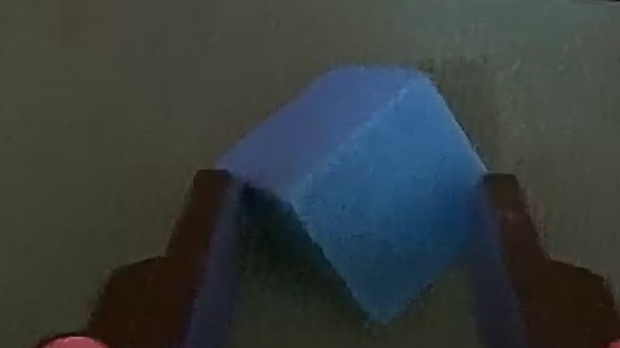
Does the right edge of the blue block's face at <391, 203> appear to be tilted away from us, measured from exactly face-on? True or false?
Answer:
True.
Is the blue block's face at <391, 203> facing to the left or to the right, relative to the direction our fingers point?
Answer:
Right.
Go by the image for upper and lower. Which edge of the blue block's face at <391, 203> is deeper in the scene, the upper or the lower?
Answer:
The lower edge.
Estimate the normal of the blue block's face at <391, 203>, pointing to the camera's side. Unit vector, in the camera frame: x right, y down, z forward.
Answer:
x=0.45, y=0.15, z=-0.88
